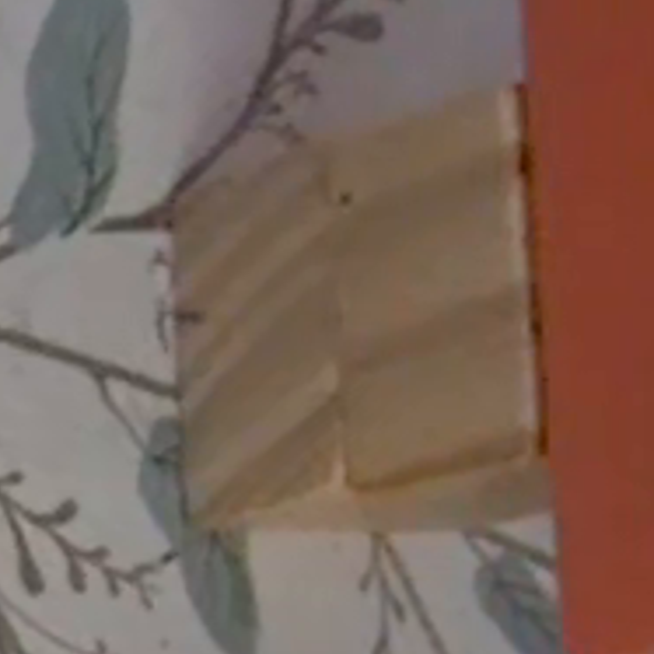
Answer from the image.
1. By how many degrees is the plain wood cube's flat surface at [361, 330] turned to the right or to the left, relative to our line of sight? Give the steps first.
Normal (right, down, forward): (-0.63, -0.07, -0.78)
Result: Left by 38°.
